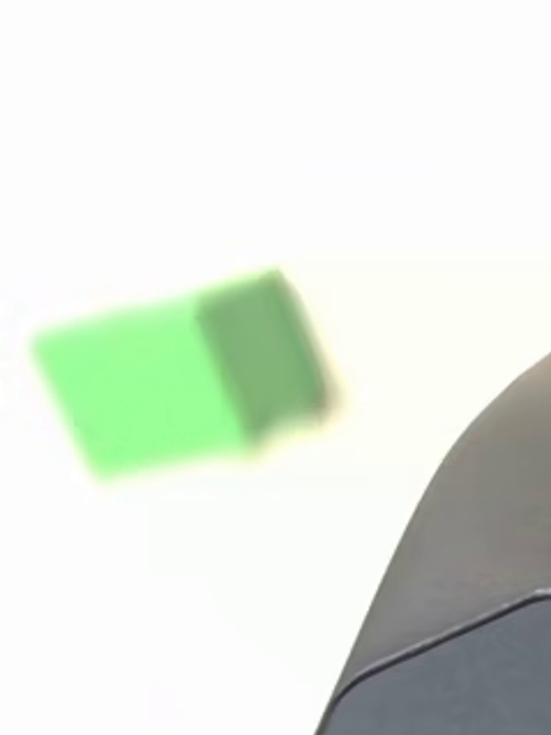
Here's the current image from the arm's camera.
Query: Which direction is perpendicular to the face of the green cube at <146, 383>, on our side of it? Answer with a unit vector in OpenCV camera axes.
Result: [-0.46, 0.25, -0.85]
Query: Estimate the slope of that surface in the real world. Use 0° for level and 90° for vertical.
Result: 4°
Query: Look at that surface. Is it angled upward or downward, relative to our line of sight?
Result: Downward
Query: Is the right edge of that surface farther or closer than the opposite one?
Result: Closer
